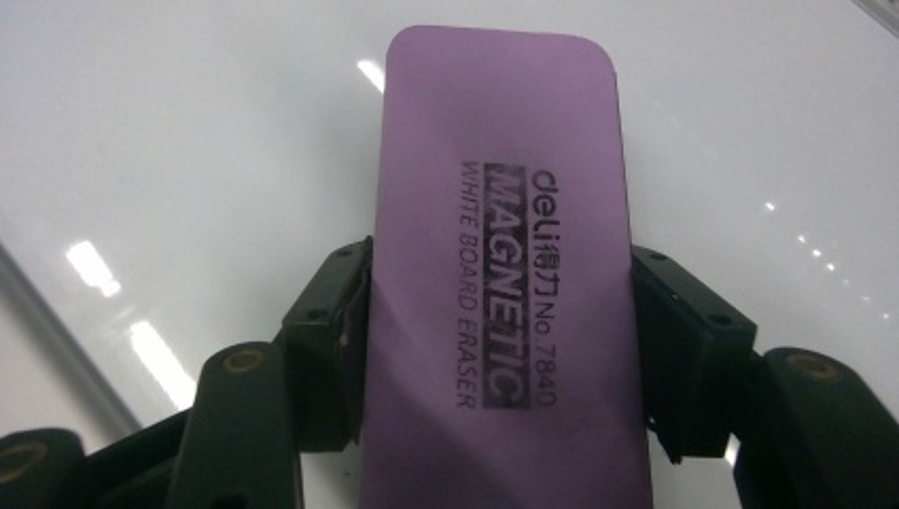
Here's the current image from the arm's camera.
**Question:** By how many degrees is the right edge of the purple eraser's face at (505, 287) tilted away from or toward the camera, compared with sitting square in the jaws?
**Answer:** Away by 3 degrees.

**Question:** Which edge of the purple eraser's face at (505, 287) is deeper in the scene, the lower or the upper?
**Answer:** Upper.

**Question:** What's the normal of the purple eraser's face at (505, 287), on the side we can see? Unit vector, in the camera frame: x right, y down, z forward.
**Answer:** [0.07, -0.22, -0.97]

